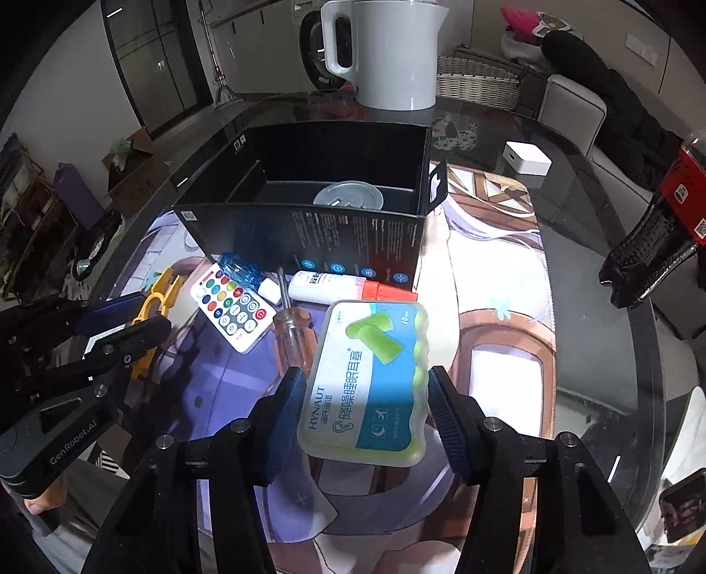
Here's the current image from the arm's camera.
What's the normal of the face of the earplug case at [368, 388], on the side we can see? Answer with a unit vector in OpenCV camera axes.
x=-0.16, y=-0.68, z=-0.72
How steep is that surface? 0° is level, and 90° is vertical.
12 degrees
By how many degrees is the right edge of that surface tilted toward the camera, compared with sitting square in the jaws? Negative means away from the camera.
8
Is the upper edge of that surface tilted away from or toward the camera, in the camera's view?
away
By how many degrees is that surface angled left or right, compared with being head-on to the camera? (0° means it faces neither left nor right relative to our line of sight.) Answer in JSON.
{"direction": "left", "degrees": 7}
